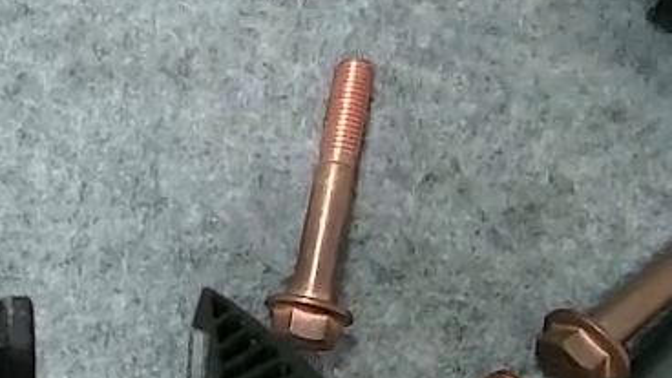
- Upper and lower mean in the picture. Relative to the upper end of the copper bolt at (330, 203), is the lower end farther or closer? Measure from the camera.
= Closer
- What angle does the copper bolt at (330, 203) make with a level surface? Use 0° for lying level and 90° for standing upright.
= 8°
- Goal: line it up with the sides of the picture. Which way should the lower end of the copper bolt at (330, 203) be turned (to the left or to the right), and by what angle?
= Turn it 11° to the right
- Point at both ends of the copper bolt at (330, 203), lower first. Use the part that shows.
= (303, 346) and (358, 59)
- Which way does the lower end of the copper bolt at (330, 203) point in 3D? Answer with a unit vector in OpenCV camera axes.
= [-0.16, 0.91, -0.37]
